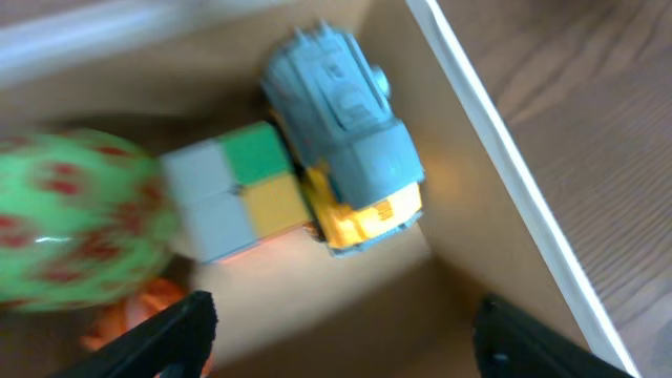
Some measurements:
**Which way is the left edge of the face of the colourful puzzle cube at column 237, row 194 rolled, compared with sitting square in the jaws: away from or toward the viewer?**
toward

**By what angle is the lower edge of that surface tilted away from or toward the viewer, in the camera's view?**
8 deg toward

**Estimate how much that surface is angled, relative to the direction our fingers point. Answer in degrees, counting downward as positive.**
-35

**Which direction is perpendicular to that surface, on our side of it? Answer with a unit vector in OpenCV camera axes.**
[0.17, -0.16, -0.97]

